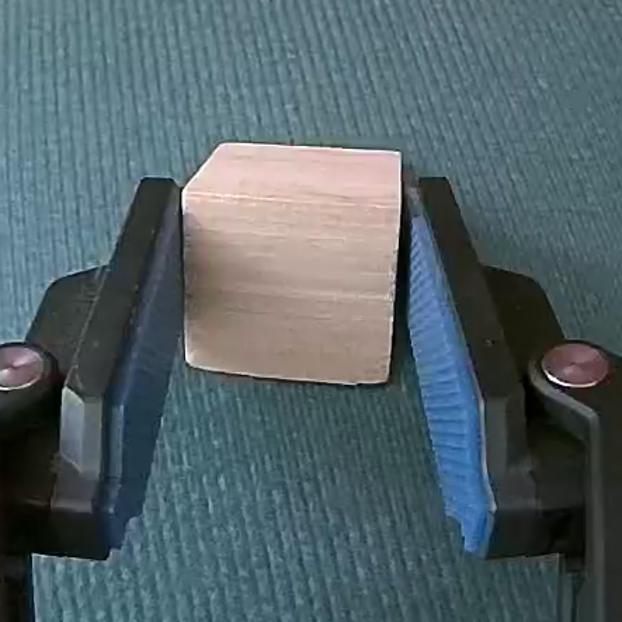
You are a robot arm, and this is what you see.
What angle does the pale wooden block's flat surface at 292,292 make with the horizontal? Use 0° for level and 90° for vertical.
49°
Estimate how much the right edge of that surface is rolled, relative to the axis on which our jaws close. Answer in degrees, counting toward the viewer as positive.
7
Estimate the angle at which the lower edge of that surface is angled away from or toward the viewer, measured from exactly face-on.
away from the viewer by 29°
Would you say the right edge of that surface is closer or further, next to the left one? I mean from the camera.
closer
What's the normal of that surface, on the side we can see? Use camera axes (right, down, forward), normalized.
(-0.11, 0.50, -0.86)
